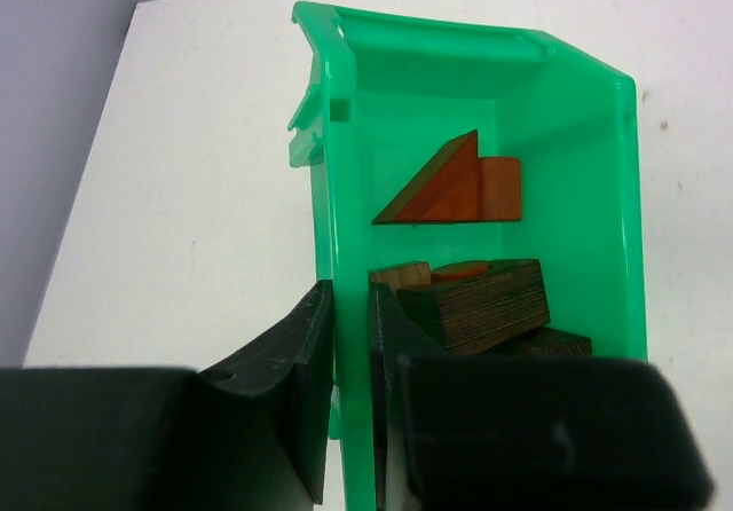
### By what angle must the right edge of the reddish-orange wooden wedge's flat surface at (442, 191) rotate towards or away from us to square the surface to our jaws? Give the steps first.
Normal (right, down, forward): [0.15, 0.12, -0.98]
Line between the fingertips: [1.00, 0.00, 0.00]
Result: turn it towards us by 9 deg

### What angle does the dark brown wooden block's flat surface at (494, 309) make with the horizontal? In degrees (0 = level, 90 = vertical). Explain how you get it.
Normal (right, down, forward): [0.47, -0.14, -0.87]
Up: [-0.31, -0.26, -0.91]
Result: 47 deg

